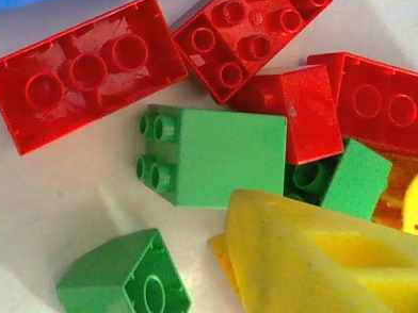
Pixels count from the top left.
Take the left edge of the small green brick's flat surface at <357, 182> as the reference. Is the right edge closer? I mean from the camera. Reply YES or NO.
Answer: NO
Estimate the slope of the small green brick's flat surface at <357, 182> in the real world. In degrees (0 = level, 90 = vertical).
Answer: 2 deg.
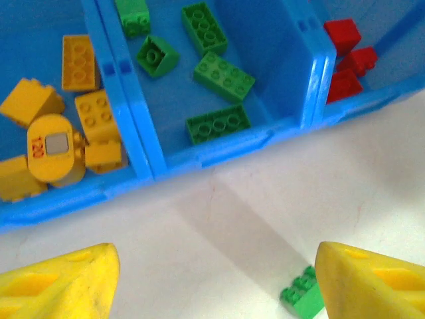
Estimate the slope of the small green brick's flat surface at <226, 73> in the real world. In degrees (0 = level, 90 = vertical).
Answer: 2 deg.
